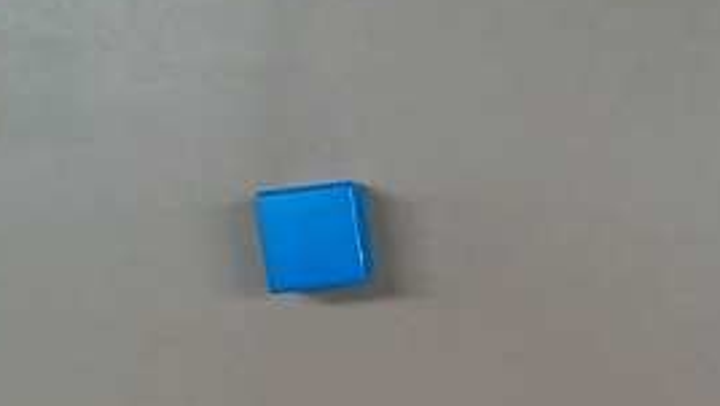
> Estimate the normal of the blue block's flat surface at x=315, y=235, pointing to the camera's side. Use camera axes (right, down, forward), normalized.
(-0.12, 0.00, -0.99)
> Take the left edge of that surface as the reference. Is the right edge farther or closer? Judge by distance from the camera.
Closer
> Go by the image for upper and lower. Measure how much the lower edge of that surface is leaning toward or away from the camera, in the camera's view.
2° away
